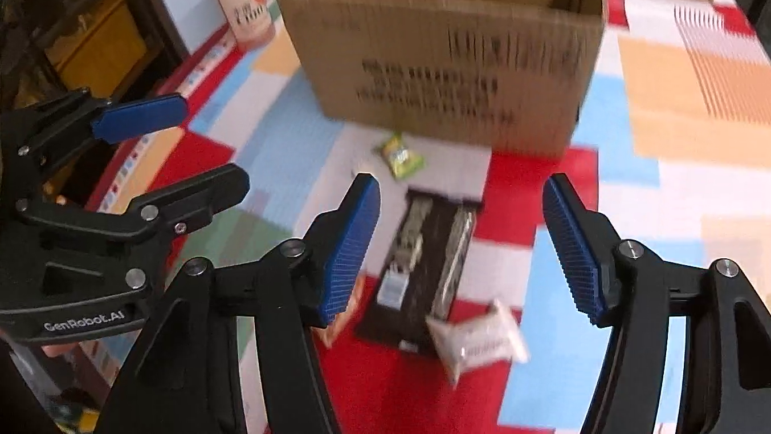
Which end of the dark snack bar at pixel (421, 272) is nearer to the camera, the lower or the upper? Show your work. Ends: lower (389, 348); upper (452, 193)
Axis, upper to lower (right, down, forward): x=-0.41, y=0.86, z=-0.29
Result: the lower end
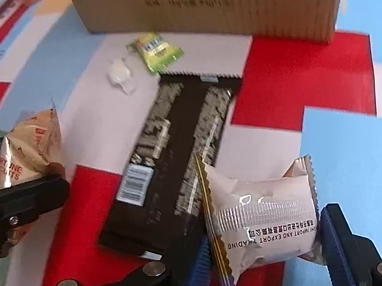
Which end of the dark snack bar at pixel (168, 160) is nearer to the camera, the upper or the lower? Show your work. Ends: lower (133, 260); upper (210, 63)
Axis, upper to lower (right, down, forward): x=-0.34, y=0.86, z=-0.39
Result: the lower end
